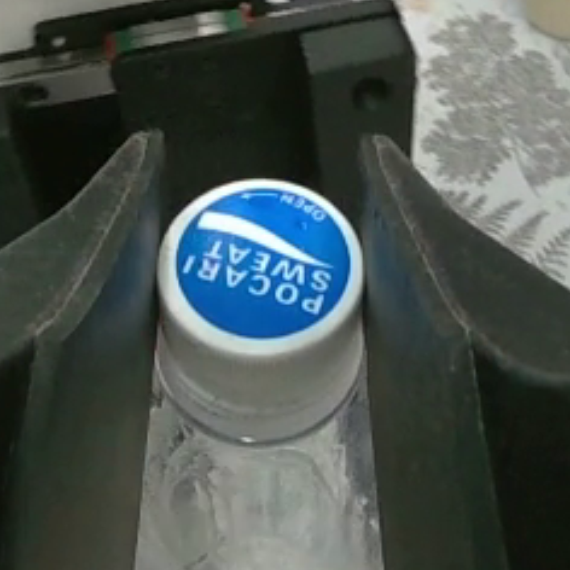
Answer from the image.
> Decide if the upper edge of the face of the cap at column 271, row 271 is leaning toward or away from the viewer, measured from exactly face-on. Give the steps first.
Normal (right, down, forward): [0.05, -0.38, -0.92]
Result: Away from the viewer.
